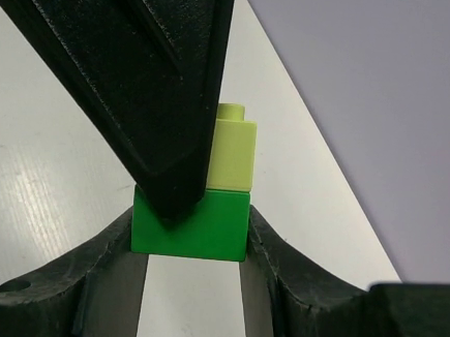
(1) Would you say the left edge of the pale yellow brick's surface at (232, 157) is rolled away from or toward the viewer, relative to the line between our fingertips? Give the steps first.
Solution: Normal (right, down, forward): x=0.31, y=0.07, z=-0.95
Line between the fingertips: x=1.00, y=0.00, z=0.03
Result: toward the viewer
